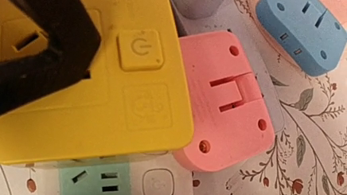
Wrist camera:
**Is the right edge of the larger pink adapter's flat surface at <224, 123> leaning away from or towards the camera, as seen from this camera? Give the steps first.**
Normal (right, down, forward): (0.33, -0.27, -0.91)
Result: Away

